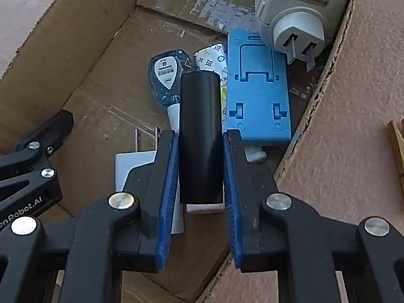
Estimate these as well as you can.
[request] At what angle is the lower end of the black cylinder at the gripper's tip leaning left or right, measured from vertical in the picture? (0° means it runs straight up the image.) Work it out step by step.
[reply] Ends: lower 202,203; upper 199,71
Result: 1 degree right.
